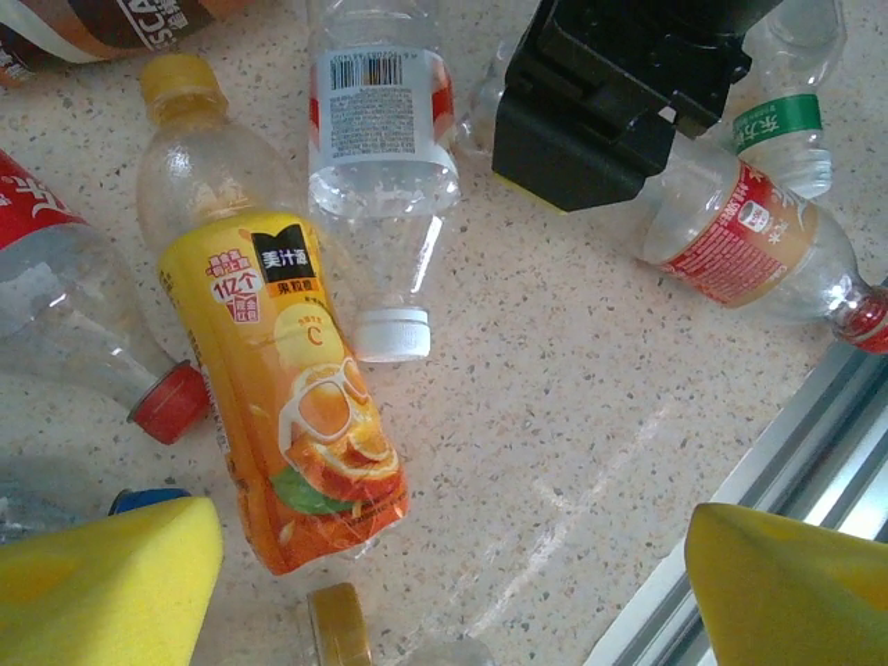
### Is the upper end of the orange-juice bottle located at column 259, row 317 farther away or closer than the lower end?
farther away

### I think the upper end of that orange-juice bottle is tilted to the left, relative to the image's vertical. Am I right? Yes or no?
yes

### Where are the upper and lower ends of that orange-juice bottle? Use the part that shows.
column 167, row 55 and column 344, row 550

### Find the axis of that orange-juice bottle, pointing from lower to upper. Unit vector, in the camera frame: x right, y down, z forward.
(-0.37, -0.92, 0.13)

